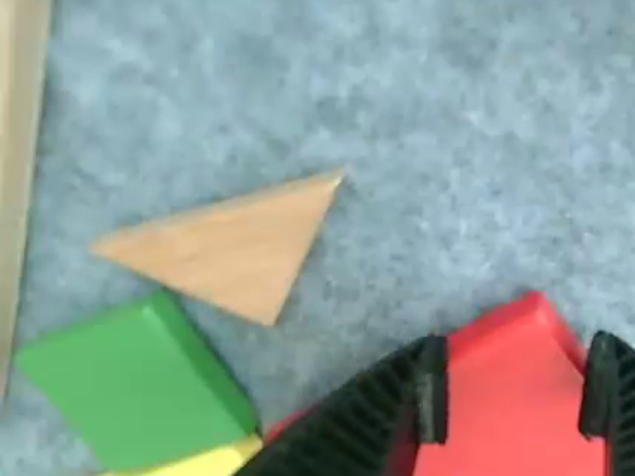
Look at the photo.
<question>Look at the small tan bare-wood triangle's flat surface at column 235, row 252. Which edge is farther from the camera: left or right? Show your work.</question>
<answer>Normal (right, down, forward): x=-0.24, y=0.41, z=-0.88
Result: left</answer>
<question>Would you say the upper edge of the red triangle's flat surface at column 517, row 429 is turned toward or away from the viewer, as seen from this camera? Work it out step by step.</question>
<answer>Normal (right, down, forward): x=-0.26, y=0.54, z=-0.80
Result: toward</answer>
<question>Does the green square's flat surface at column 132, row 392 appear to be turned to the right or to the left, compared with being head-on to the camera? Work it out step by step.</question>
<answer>Normal (right, down, forward): x=-0.28, y=0.43, z=-0.86
Result: left</answer>
